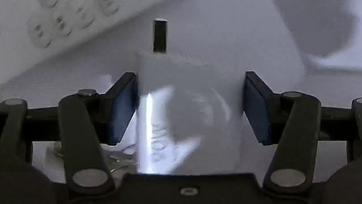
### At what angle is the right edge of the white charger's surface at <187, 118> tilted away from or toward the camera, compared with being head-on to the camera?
Away from the camera by 7°

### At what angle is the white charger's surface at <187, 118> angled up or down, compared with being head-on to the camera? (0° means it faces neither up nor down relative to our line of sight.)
Down by 11°

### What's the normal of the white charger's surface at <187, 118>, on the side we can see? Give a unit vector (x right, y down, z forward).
(0.10, 0.15, -0.98)

